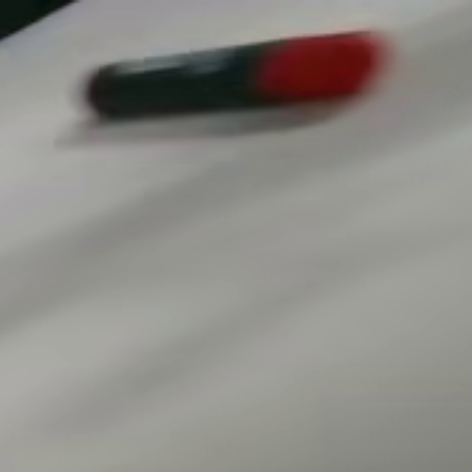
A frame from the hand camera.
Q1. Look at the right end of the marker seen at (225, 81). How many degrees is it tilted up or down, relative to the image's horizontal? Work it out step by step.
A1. Ends: right (383, 61); left (85, 98)
Result: 7° up

